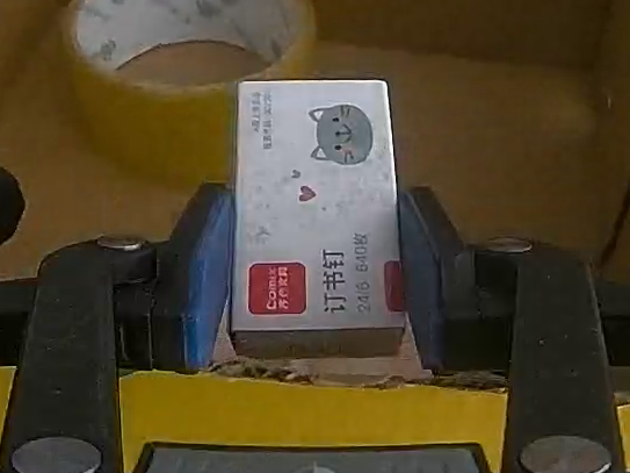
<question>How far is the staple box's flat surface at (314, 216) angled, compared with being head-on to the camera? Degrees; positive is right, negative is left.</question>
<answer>-2</answer>
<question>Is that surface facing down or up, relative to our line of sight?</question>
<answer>Up</answer>
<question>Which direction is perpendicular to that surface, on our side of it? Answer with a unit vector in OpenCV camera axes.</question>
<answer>[-0.02, -0.56, -0.83]</answer>
